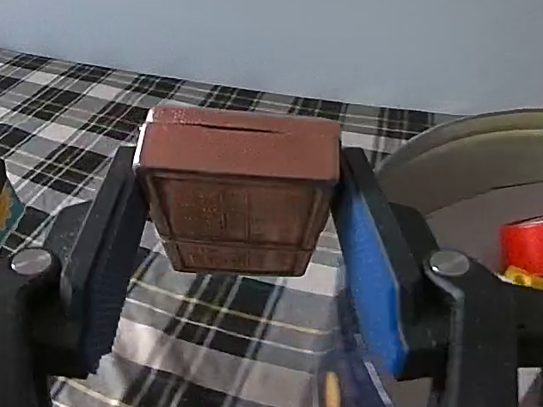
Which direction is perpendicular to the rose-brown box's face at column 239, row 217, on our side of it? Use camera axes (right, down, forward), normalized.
(-0.03, 0.86, -0.51)
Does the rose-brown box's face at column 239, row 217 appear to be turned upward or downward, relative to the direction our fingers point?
Down.
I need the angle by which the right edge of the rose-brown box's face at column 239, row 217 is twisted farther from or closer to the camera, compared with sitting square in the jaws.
Closer by 4 deg.
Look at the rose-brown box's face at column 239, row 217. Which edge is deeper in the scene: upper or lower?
Lower.
